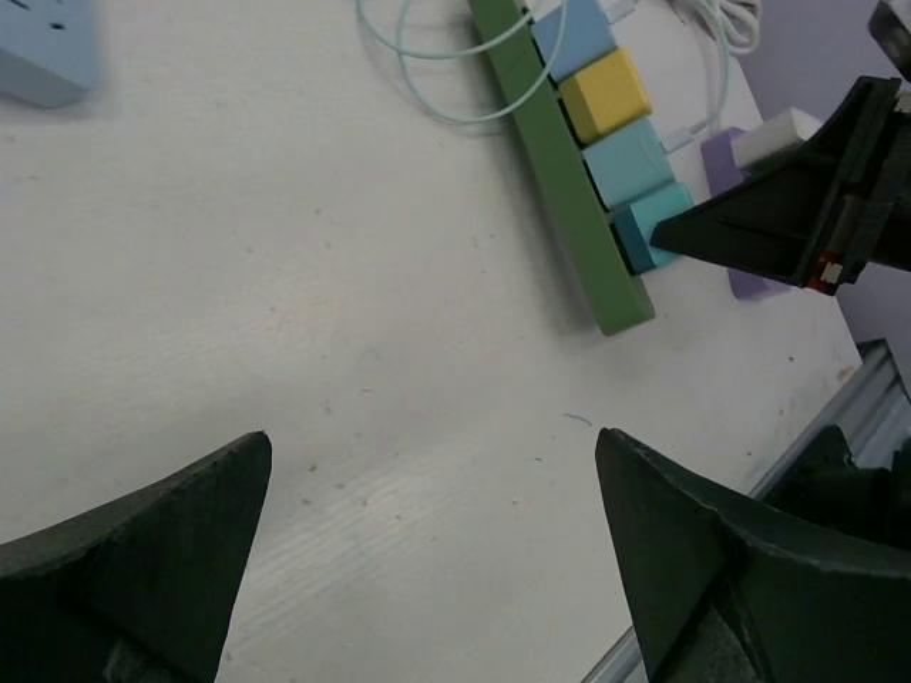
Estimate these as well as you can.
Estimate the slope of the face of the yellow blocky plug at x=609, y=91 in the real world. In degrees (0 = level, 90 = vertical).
55°.
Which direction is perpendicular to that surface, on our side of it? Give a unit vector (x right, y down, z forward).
(-0.34, 0.08, -0.94)
